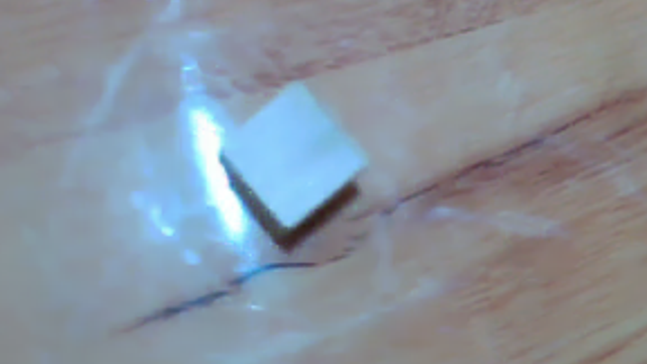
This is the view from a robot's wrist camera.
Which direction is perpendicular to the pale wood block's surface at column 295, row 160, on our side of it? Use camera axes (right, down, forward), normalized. [0.08, -0.15, -0.99]
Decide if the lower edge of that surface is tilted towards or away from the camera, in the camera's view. towards
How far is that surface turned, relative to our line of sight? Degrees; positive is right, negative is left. 3
